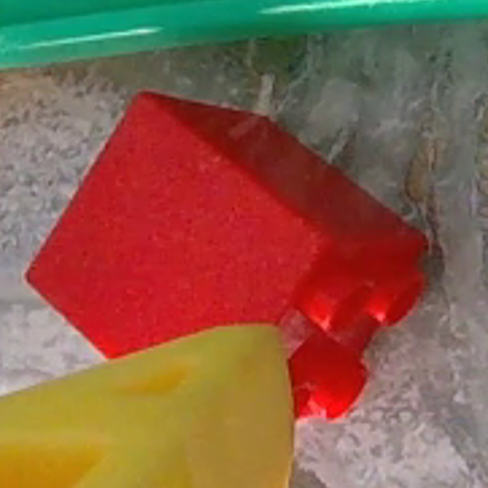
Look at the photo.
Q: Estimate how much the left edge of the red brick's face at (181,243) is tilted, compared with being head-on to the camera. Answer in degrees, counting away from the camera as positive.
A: 33
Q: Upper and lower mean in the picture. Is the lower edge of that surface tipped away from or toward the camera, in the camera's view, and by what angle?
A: Toward the camera by 3°.
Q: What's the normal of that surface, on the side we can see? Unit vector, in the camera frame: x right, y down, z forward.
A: x=-0.50, y=-0.04, z=-0.87
